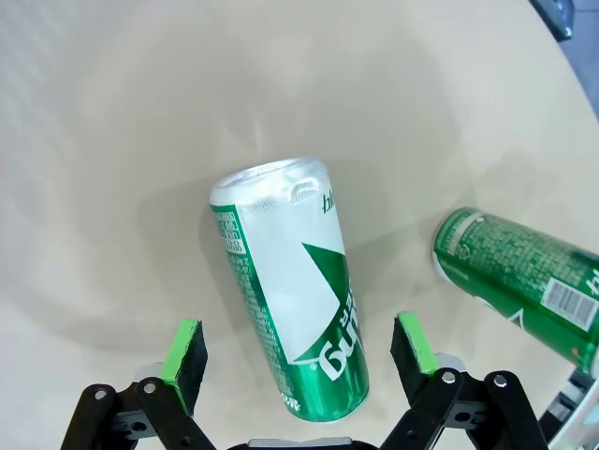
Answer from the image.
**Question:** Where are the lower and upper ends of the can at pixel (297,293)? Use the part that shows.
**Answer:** (335,420) and (260,165)

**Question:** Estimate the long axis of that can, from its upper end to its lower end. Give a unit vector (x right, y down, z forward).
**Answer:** x=0.25, y=0.93, z=0.27

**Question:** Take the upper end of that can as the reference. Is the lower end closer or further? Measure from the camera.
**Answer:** further

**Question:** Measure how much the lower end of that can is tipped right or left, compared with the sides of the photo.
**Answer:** right by 16°

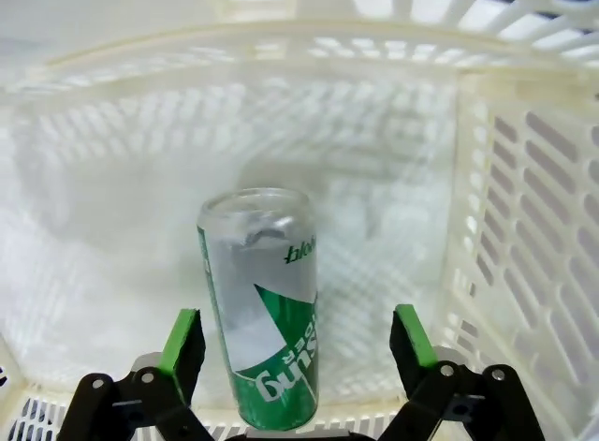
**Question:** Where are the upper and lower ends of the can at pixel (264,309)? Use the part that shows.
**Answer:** (254,188) and (278,430)

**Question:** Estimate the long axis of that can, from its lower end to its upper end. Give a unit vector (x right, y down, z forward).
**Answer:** x=-0.04, y=-0.95, z=-0.30

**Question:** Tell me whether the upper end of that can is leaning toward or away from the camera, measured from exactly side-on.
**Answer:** toward

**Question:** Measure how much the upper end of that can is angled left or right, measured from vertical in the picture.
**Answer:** left by 6°

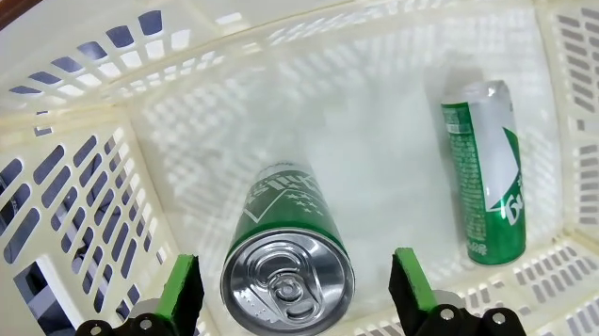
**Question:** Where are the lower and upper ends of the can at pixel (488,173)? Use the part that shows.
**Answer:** (497,264) and (471,83)

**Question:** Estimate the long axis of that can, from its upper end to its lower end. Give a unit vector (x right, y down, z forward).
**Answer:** x=0.30, y=0.93, z=0.20

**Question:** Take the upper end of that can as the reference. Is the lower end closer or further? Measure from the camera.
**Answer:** further

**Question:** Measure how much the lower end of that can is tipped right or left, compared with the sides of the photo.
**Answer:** right by 8°

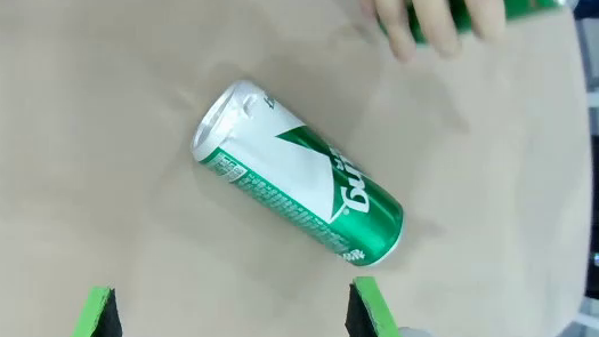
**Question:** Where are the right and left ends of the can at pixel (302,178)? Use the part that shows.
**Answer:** (392,251) and (210,107)

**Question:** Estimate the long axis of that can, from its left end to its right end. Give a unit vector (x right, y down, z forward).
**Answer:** x=0.72, y=0.58, z=0.38

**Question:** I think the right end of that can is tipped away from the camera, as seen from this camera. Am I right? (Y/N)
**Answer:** Y

